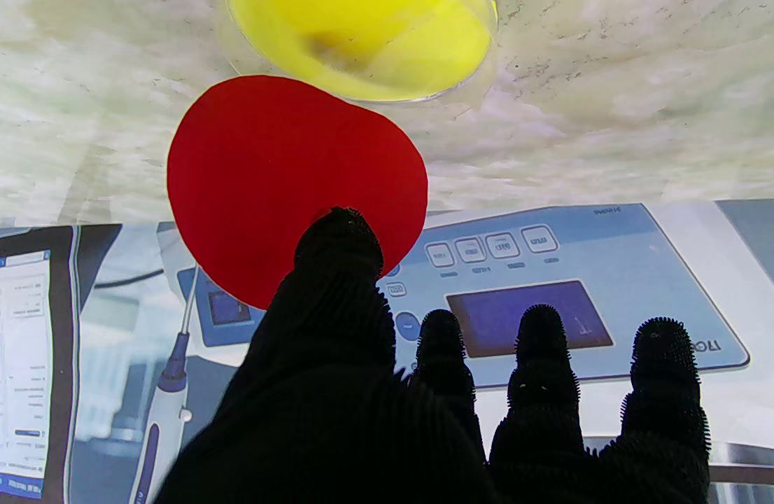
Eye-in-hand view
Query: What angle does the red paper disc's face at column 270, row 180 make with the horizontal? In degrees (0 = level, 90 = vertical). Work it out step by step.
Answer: Normal (right, down, forward): x=0.39, y=-0.13, z=-0.91
Up: x=-0.03, y=0.99, z=-0.15
Result: 90°
